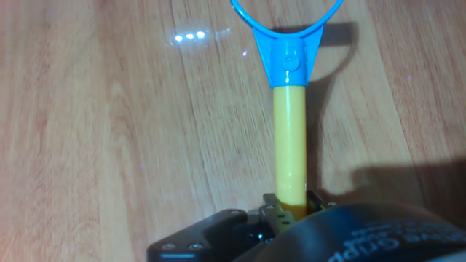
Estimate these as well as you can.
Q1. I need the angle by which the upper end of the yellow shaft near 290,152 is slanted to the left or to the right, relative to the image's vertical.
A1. 0 degrees

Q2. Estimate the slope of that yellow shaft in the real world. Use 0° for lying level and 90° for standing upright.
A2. 14 degrees

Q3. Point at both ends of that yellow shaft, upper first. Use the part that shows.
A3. 291,86 and 290,219

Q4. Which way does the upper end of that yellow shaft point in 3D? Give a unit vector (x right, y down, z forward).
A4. [0.01, -1.00, 0.02]

